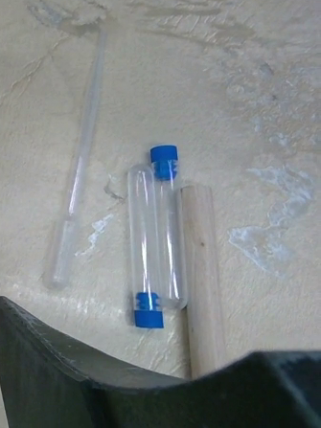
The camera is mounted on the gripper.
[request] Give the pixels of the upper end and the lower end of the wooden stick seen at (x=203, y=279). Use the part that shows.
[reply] (x=197, y=185) and (x=209, y=380)
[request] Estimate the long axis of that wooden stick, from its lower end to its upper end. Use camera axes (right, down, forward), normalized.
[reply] (-0.04, -0.98, 0.18)
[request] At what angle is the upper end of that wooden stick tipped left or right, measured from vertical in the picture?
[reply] left by 4 degrees
